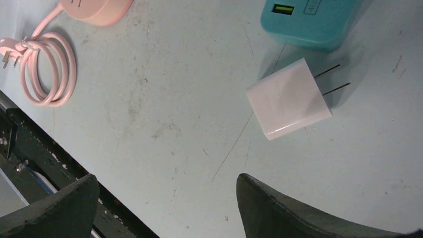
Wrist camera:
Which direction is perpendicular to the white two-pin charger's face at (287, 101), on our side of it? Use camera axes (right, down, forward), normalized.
(-0.41, 0.06, -0.91)

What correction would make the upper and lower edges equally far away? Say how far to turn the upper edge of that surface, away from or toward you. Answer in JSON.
{"turn": "none", "degrees": 0}

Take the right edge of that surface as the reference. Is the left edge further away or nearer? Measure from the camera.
further away

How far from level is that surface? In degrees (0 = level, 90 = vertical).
1°

